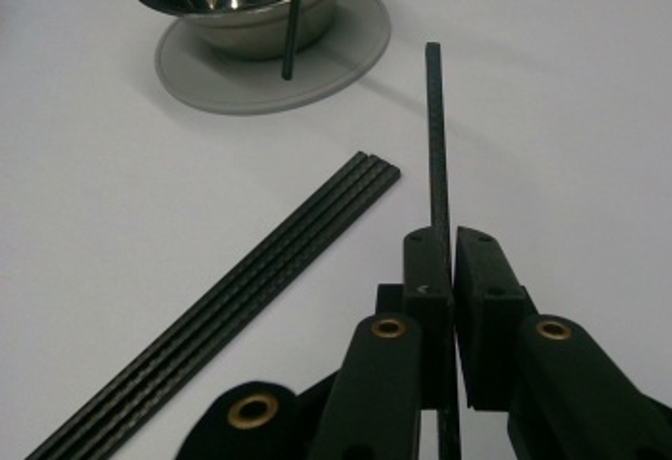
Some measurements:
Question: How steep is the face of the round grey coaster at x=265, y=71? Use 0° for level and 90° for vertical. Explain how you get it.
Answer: Normal (right, down, forward): x=-0.19, y=-0.54, z=-0.82
Up: x=-0.19, y=-0.55, z=-0.81
Result: 1 deg

